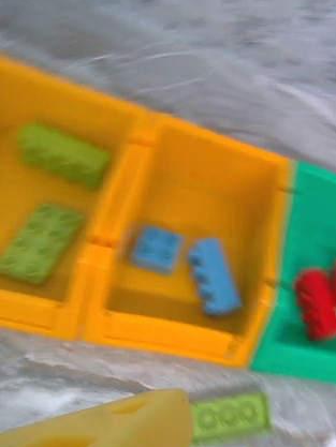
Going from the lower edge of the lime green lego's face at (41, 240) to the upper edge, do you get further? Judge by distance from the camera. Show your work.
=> Normal (right, down, forward): x=0.07, y=-0.47, z=-0.88
Result: yep
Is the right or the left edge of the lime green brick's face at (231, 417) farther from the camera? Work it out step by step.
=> Normal (right, down, forward): x=0.10, y=-0.45, z=-0.89
Result: right
